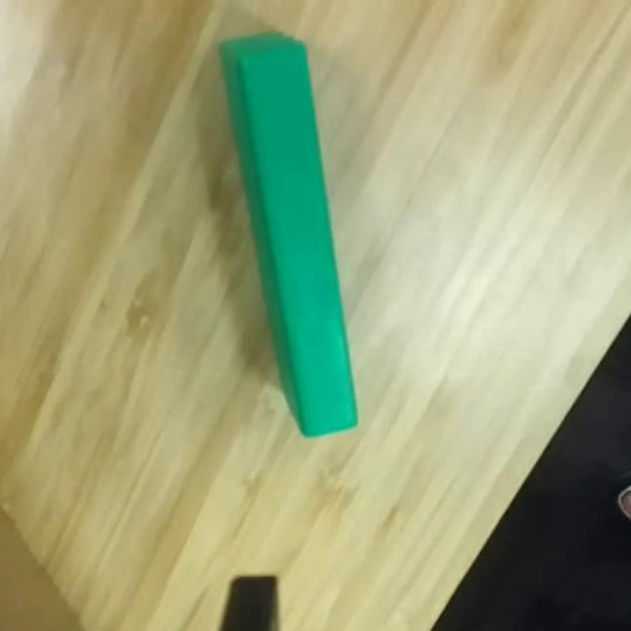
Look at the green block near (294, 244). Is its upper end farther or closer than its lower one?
Closer
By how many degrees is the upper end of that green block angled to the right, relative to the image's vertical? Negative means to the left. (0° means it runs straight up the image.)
-9
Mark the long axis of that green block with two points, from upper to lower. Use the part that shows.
(262, 34) and (324, 434)
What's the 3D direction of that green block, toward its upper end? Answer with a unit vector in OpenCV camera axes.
[-0.13, -0.92, -0.38]
